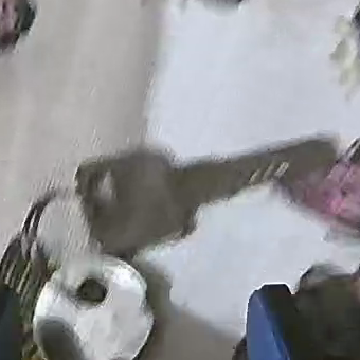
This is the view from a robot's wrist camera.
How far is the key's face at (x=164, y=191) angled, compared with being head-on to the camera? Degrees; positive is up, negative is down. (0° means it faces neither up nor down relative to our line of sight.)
25
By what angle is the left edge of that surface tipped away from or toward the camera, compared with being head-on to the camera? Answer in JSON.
{"direction": "toward", "degrees": 1}
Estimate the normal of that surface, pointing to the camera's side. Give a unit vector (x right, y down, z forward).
(0.04, -0.44, -0.90)
